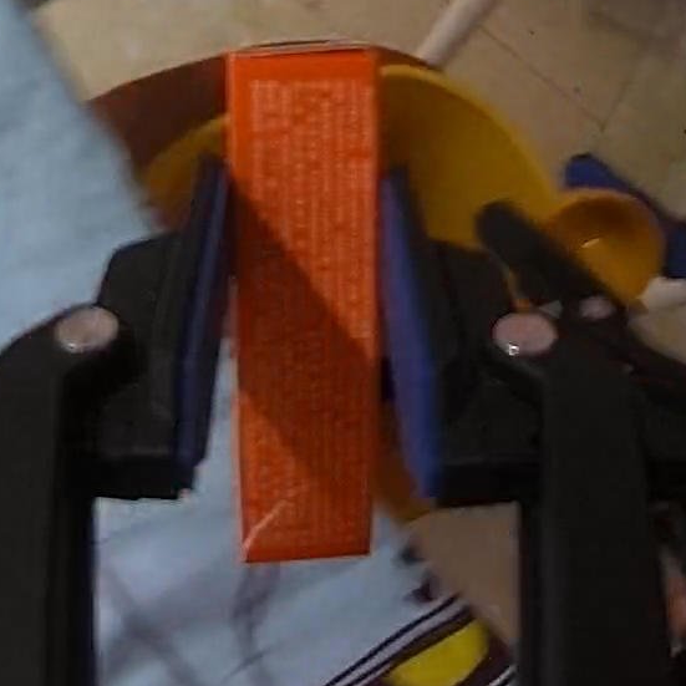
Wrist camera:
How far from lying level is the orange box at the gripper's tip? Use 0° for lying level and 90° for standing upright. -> 24 degrees
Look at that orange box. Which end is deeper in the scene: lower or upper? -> The lower end
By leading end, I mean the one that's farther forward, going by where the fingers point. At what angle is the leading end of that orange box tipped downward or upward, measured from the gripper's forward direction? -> Upward by 67 degrees
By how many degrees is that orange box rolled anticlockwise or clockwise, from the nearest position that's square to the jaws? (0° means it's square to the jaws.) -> Anticlockwise by 1 degree
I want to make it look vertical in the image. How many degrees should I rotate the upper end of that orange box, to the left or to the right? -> 0 degrees
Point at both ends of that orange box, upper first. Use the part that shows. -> (305, 48) and (307, 561)
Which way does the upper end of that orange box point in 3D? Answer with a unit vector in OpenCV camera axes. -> x=0.00, y=-0.96, z=-0.30
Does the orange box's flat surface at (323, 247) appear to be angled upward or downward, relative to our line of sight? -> Downward
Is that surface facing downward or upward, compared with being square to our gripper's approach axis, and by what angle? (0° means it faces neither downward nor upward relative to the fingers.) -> Upward by 24 degrees
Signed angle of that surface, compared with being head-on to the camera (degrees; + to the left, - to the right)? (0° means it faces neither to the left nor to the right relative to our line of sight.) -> -8
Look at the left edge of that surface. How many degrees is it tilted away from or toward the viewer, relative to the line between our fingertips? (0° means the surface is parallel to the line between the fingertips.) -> Toward the viewer by 5 degrees
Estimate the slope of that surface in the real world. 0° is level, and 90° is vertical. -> 25 degrees
